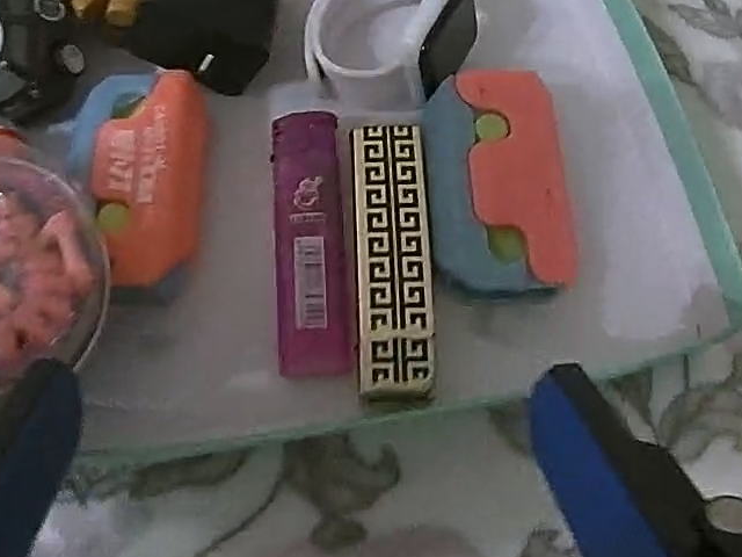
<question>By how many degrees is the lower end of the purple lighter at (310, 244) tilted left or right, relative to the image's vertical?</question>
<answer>right by 4°</answer>
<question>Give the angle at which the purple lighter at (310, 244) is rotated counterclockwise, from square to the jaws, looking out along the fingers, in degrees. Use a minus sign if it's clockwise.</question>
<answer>5</answer>
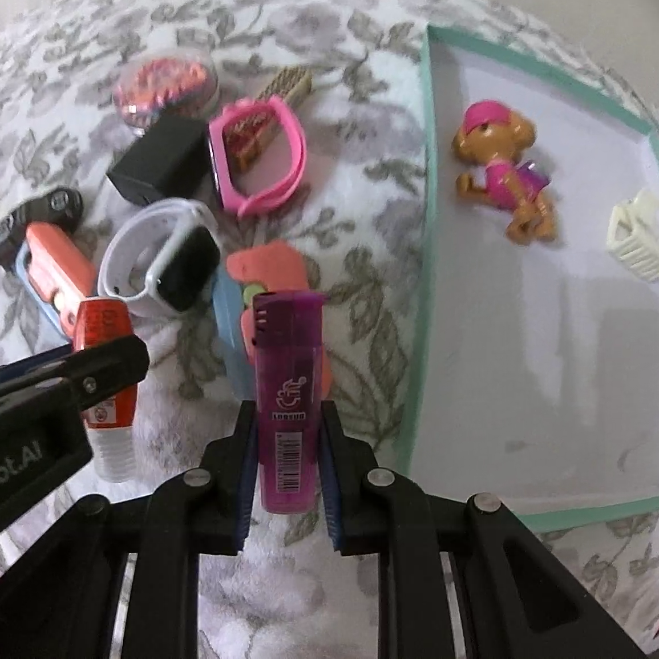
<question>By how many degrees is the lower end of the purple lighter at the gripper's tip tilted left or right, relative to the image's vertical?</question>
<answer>left by 1°</answer>
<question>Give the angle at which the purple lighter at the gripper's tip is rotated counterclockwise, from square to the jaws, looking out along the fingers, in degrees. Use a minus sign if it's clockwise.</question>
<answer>0</answer>
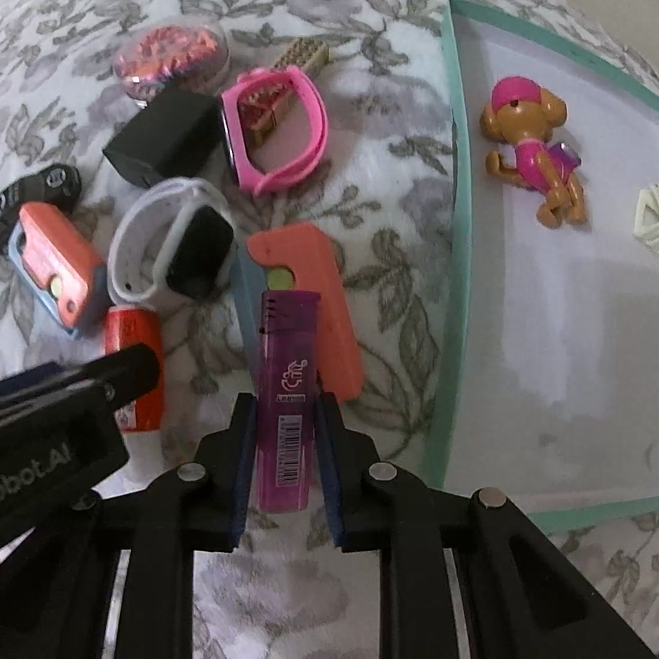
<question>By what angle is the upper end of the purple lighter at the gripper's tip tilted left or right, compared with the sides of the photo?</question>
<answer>right by 2°</answer>
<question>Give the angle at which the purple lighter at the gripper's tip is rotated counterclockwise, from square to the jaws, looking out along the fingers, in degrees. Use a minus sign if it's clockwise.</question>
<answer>-1</answer>
